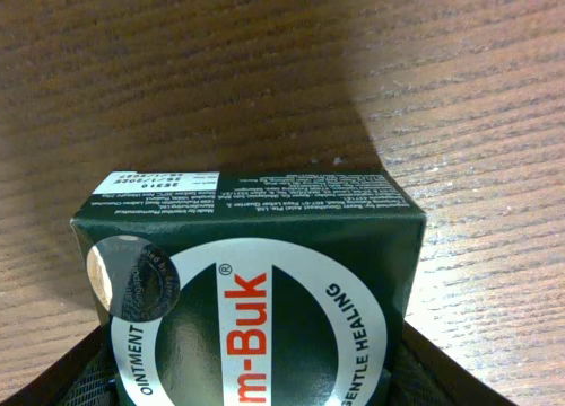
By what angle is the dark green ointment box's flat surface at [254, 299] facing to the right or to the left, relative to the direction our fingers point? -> To the left by 1 deg
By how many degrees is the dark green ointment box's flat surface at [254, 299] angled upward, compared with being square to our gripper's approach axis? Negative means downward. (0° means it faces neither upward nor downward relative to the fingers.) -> 5
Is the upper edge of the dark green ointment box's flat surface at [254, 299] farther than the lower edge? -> No
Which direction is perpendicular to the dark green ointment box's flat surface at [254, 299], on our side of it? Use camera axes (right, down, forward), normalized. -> [0.08, 0.35, -0.93]
